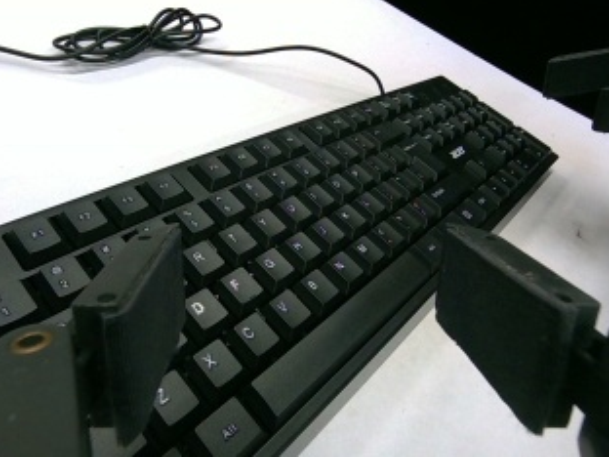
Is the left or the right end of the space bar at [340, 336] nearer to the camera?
Left

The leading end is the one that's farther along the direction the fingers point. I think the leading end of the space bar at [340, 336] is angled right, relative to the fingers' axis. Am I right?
Yes

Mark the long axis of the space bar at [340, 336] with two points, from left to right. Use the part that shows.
[255, 414] and [422, 260]

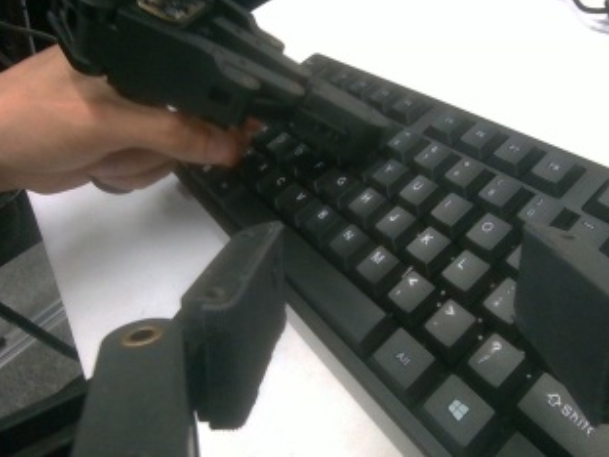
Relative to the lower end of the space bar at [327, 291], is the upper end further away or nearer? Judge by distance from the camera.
Further away

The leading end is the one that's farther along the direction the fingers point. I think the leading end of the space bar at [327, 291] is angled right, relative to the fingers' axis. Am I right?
No

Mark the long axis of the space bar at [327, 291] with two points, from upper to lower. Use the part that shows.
[279, 239] and [376, 343]

